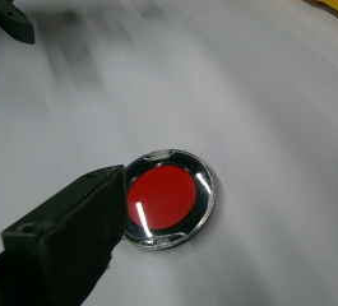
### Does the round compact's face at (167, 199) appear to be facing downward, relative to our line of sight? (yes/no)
No.

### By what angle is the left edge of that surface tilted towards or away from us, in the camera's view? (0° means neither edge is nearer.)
17° away.

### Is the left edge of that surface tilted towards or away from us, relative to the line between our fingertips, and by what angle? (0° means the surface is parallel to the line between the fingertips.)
5° away.

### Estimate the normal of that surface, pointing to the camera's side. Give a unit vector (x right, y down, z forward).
x=-0.26, y=-0.56, z=-0.78

